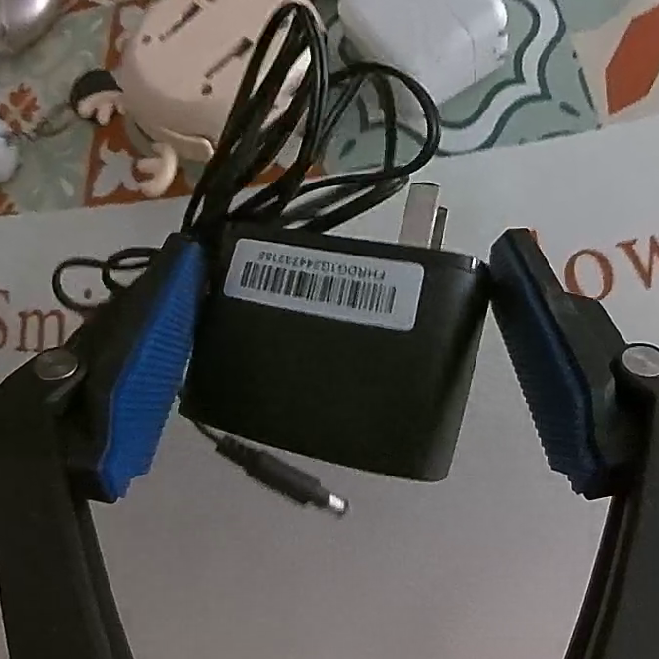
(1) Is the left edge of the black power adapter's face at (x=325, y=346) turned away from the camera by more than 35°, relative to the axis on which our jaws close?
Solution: no
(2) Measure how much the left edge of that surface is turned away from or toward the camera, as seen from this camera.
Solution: away by 16°
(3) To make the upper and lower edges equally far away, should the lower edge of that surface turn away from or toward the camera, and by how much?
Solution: turn it toward the camera by 6°
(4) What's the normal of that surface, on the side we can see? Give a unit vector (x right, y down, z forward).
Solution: (-0.26, 0.08, -0.96)
